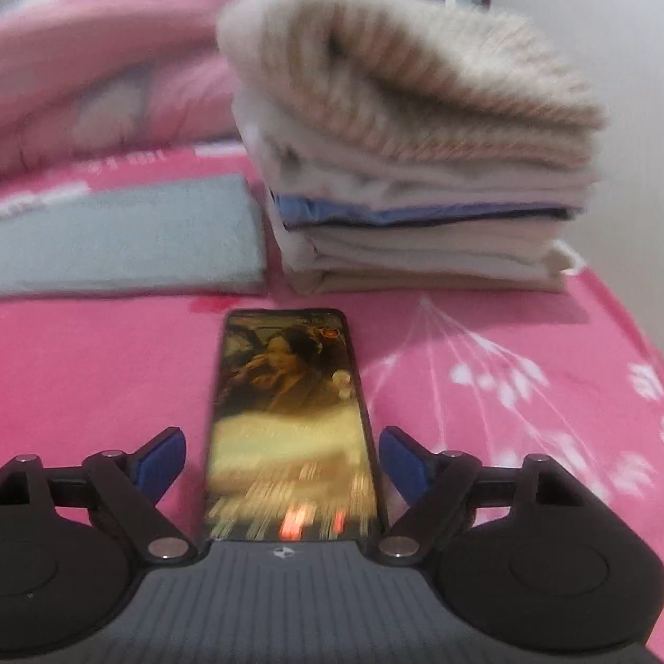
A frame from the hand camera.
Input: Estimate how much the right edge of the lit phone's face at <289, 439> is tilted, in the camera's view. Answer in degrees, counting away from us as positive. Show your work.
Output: Normal (right, down, forward): x=0.08, y=-0.77, z=-0.63
Result: 1
